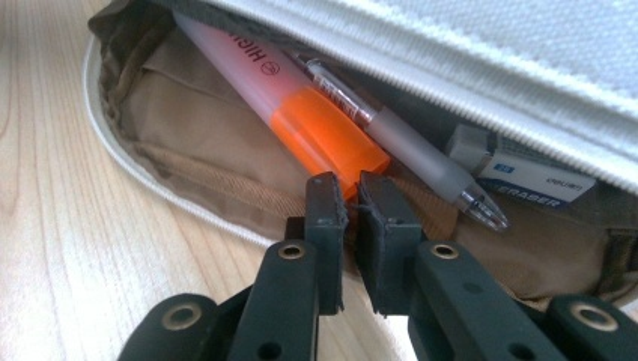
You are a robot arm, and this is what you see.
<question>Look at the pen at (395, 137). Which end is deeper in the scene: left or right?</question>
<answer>The left end</answer>
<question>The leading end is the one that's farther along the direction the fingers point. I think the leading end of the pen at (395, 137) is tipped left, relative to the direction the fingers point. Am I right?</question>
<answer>Yep</answer>
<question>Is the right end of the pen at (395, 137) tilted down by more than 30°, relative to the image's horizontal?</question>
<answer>Yep</answer>
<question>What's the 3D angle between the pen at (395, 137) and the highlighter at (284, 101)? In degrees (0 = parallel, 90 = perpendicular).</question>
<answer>3°</answer>
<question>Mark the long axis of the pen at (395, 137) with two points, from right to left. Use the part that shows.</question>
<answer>(506, 227) and (292, 55)</answer>
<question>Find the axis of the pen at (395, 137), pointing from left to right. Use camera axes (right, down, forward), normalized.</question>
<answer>x=0.69, y=0.65, z=-0.31</answer>
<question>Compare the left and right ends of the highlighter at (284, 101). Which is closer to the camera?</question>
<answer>The right end</answer>
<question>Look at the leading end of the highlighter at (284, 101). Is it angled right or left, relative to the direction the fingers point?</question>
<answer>Left</answer>
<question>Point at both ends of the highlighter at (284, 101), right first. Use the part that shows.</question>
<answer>(373, 181) and (179, 7)</answer>
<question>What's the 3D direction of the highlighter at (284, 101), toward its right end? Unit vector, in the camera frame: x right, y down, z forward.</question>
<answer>x=0.70, y=0.67, z=-0.26</answer>
